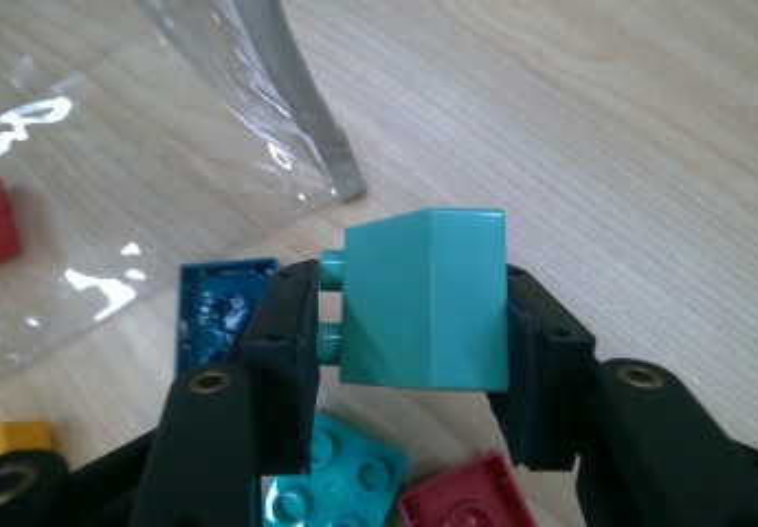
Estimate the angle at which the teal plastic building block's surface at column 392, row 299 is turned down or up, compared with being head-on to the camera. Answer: 5° up
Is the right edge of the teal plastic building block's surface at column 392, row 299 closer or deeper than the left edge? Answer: Closer
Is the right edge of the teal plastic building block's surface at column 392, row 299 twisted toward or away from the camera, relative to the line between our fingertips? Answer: Toward
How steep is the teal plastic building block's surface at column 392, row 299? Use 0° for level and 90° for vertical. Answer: 35°
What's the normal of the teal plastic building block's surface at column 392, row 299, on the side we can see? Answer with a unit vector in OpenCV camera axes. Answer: (-0.60, -0.13, -0.79)
